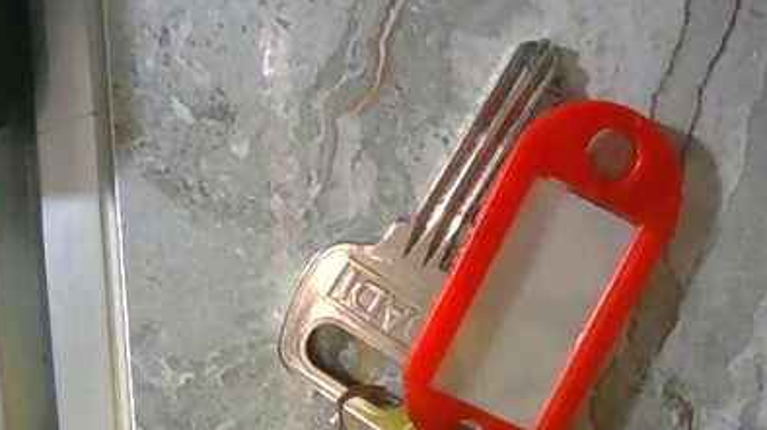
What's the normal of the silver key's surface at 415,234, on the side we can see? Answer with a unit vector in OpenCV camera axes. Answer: (-0.20, 0.04, -0.98)
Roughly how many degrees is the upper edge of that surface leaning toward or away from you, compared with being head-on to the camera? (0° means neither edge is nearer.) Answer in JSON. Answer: {"direction": "toward", "degrees": 4}
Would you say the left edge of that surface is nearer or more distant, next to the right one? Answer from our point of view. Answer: More distant.
